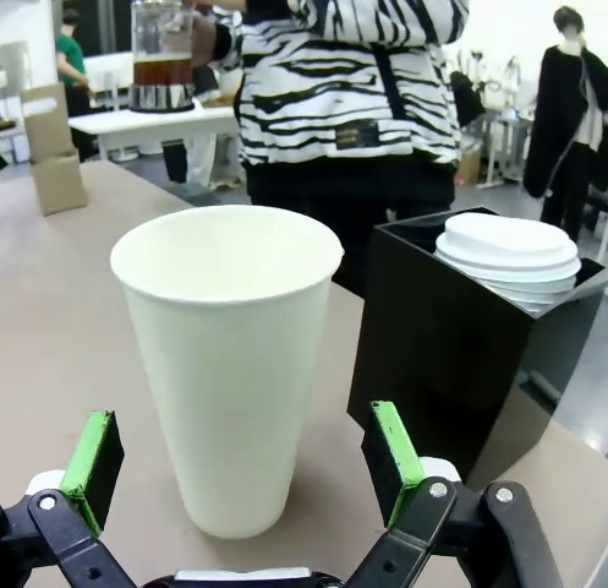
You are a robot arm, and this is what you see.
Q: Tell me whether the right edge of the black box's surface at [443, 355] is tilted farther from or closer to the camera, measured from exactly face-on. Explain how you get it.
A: Normal (right, down, forward): x=-0.83, y=0.25, z=-0.49
Result: closer
